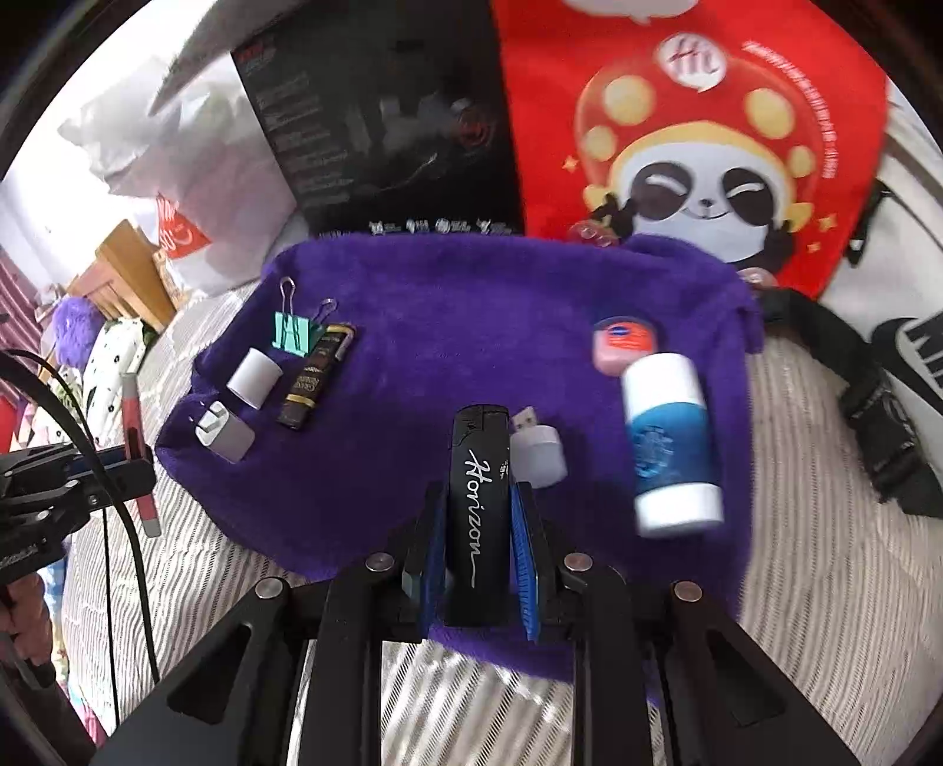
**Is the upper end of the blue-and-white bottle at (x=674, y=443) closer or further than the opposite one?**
Further.

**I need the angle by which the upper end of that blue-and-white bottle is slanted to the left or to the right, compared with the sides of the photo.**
7° left.

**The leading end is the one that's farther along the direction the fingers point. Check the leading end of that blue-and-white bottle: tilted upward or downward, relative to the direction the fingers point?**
Up.

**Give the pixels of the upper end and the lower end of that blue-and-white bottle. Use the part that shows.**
(x=659, y=351) and (x=681, y=536)

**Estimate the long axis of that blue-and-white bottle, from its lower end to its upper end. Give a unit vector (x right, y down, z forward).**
x=0.13, y=-0.83, z=0.54

